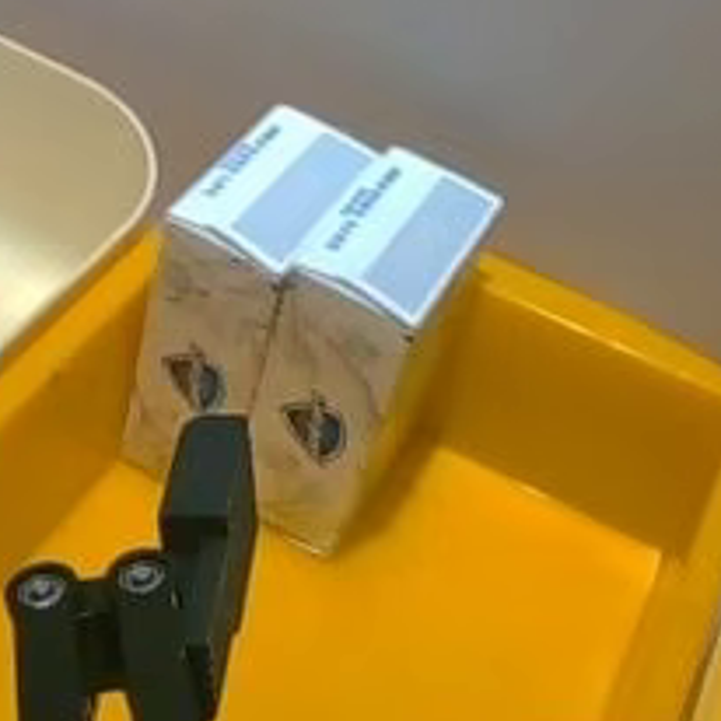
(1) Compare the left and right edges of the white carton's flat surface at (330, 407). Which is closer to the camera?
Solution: Right
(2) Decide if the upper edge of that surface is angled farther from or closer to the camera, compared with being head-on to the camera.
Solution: Closer
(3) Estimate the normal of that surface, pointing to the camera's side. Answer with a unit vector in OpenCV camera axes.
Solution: x=-0.44, y=0.59, z=-0.68
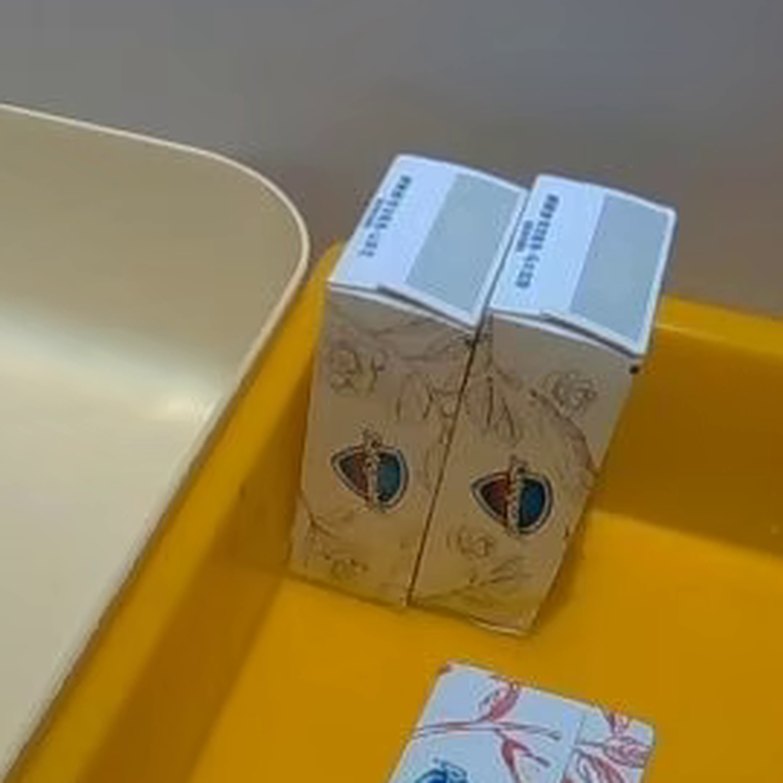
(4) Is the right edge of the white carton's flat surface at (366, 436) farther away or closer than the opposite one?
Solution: Closer
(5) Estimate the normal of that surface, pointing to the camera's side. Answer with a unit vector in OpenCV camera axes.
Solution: x=-0.26, y=0.58, z=-0.77
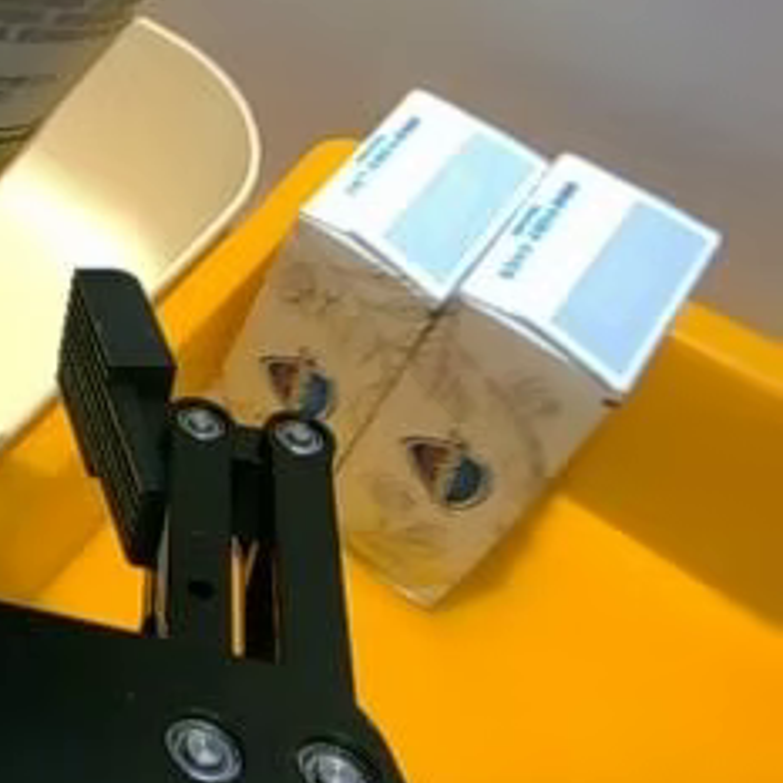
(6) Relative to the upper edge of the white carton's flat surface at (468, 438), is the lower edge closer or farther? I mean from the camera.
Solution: Farther
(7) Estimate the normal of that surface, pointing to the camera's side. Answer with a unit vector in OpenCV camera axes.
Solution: x=-0.46, y=0.58, z=-0.67
